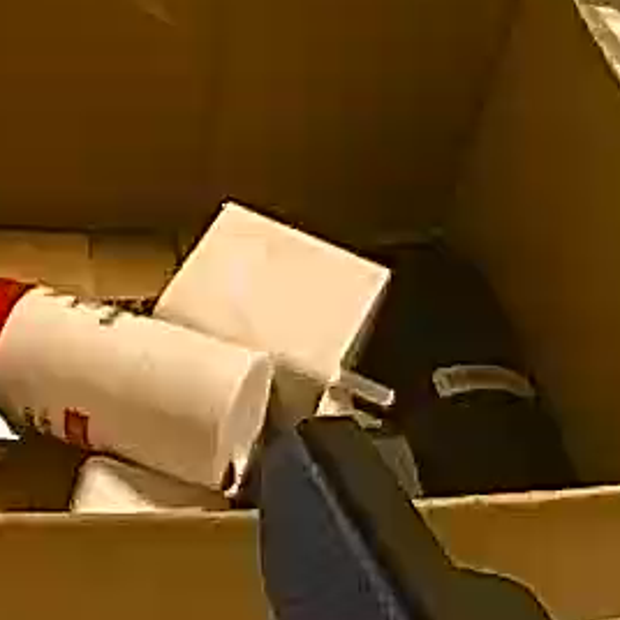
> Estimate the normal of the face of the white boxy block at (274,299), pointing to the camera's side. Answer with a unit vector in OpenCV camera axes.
x=0.23, y=-0.65, z=-0.73
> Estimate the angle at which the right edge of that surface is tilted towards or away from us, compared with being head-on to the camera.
16° away
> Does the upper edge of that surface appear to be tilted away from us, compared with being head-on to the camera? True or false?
True
